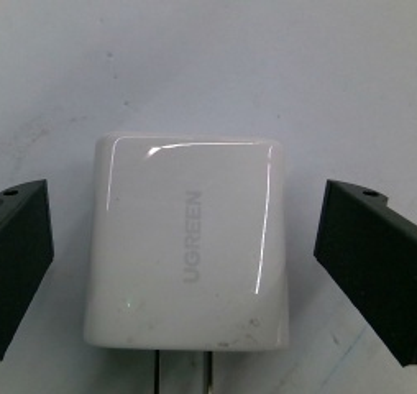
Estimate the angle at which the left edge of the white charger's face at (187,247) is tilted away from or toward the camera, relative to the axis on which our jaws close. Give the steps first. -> Normal (right, down, forward): (0.17, -0.17, -0.97)
Line between the fingertips: (0.99, 0.00, 0.15)
Result: Toward the camera by 1 deg.
